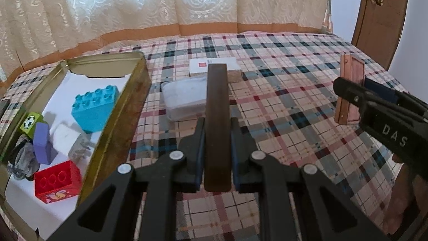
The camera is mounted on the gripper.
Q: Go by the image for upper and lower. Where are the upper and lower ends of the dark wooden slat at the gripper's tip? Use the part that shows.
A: [217, 64] and [217, 191]
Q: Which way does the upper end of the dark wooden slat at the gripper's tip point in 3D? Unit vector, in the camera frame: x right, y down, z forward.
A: [0.01, -0.89, 0.46]
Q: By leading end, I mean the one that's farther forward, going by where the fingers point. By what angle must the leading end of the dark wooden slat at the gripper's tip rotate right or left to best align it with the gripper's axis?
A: 0°
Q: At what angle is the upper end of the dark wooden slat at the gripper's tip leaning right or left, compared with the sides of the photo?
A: 0°
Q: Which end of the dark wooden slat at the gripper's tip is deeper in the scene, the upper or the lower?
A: upper
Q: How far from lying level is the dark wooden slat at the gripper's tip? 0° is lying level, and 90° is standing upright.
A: 13°
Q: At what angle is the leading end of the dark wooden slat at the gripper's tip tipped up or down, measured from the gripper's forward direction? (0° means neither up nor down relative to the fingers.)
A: up by 34°
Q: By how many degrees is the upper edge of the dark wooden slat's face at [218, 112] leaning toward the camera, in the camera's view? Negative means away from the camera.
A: -31
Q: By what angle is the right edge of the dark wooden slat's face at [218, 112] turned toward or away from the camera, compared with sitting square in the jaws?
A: away by 1°
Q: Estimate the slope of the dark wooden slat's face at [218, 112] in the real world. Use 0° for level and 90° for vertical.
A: 12°
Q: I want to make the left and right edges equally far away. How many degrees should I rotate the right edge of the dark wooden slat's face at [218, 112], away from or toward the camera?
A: turn it toward the camera by 3°
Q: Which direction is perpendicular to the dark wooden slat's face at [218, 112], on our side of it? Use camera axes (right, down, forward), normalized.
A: [0.02, -0.47, -0.88]
